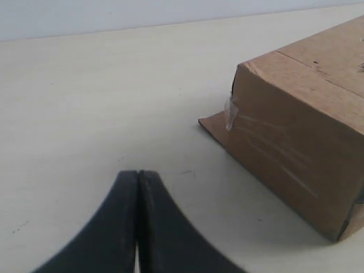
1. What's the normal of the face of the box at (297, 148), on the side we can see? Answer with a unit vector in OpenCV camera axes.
x=-0.83, y=0.34, z=-0.44
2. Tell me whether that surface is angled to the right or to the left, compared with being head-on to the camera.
to the left
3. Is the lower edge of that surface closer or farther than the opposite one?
farther
